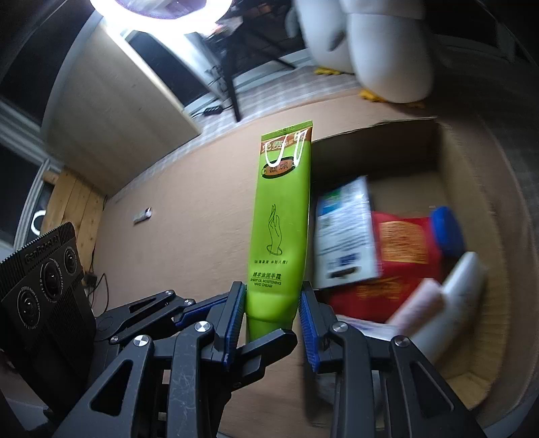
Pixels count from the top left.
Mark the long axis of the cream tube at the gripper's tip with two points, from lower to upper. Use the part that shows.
<270, 344> and <284, 118>
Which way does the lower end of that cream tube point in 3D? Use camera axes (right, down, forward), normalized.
x=-0.07, y=0.95, z=-0.31
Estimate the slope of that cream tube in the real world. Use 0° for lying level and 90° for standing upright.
3°
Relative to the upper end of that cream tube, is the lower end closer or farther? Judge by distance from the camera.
closer
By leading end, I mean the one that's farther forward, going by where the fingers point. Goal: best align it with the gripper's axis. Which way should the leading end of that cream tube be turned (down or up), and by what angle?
turn it 61° down
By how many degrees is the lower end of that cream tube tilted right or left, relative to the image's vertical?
4° left
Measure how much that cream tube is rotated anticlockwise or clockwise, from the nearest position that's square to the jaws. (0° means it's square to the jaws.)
4° clockwise
